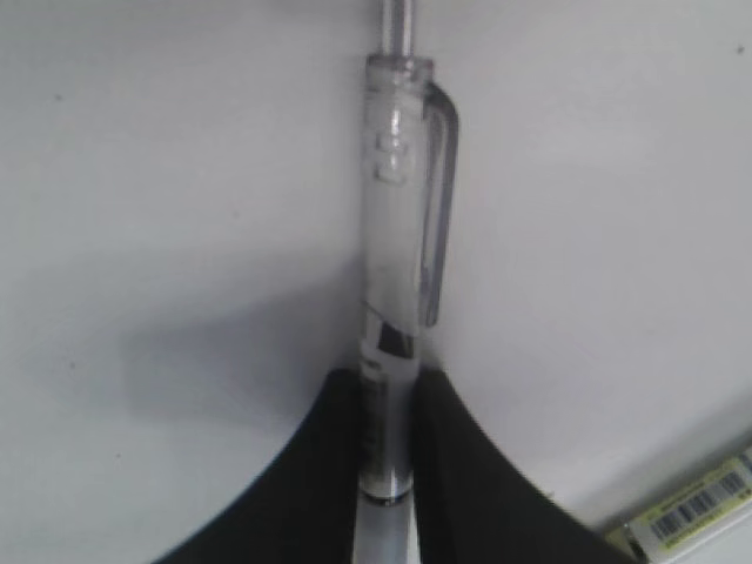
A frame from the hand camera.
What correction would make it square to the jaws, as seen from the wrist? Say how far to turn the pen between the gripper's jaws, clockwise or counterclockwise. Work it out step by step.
Ends: upper x=418, y=0; lower x=380, y=503
Axis, lower to upper (right, down, forward): [0.06, -0.94, -0.34]
Fingers: [0.01, -0.39, 0.92]
Result: Turn it counterclockwise by 3 degrees.
